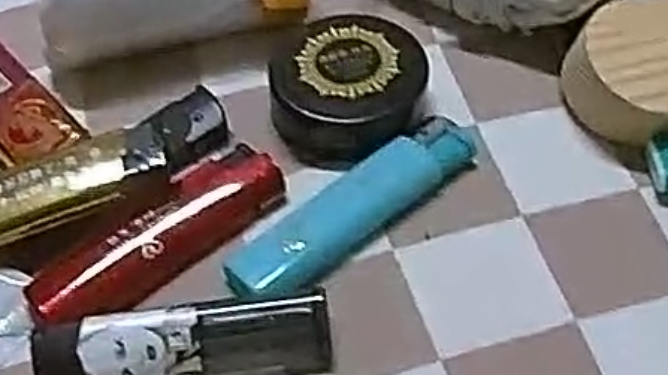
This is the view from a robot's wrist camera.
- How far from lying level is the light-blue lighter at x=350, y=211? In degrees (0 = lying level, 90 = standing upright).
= 1°.
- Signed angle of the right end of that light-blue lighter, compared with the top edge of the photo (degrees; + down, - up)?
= -37
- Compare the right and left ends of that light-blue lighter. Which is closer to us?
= Left.
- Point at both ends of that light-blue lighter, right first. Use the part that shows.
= x=466, y=128 and x=237, y=298
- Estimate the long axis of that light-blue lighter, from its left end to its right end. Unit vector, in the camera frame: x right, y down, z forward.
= (0.75, -0.54, 0.40)
